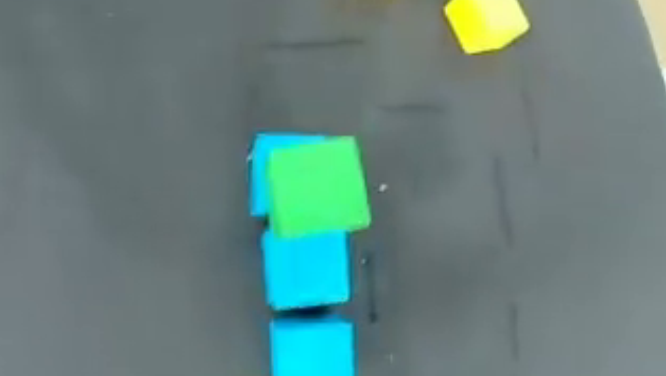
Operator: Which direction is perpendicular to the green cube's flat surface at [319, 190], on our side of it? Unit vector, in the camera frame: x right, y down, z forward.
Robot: [0.23, -0.16, -0.96]
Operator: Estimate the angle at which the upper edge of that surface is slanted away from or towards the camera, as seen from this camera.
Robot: Away by 9 degrees.
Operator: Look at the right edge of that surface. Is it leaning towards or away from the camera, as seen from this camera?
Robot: Away.
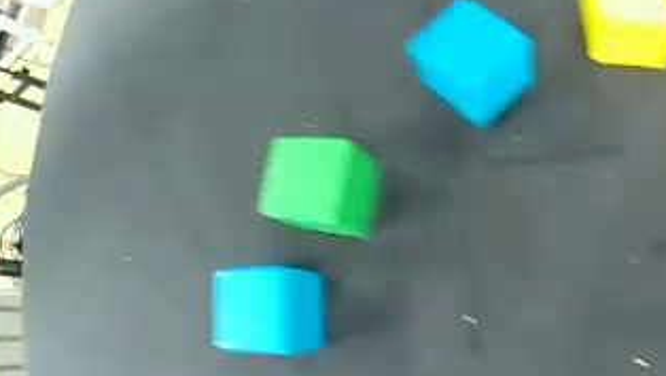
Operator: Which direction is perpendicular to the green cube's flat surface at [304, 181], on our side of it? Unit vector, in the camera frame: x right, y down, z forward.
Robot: [-0.44, -0.24, -0.87]
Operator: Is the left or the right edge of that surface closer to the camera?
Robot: Right.
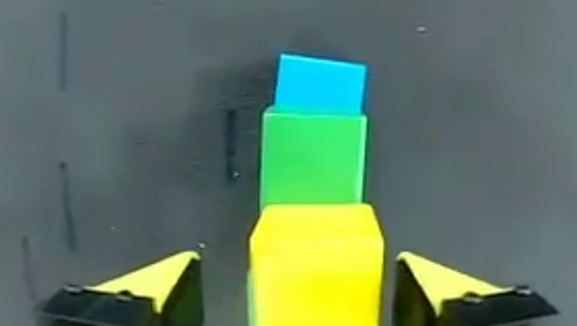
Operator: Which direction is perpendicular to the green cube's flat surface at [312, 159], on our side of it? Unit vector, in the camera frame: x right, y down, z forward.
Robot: [-0.06, 0.18, -0.98]
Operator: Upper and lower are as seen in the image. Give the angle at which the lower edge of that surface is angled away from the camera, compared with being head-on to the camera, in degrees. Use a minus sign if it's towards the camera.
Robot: 10
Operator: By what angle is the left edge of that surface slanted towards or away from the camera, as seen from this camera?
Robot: 0 degrees.
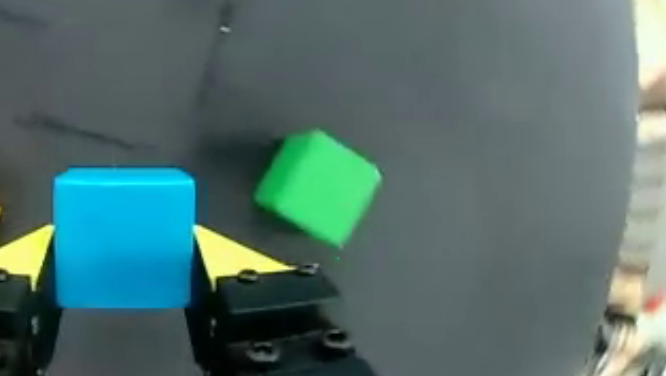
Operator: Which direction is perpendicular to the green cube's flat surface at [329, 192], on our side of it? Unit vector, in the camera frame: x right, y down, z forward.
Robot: [0.41, 0.05, -0.91]
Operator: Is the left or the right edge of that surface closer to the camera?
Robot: Left.
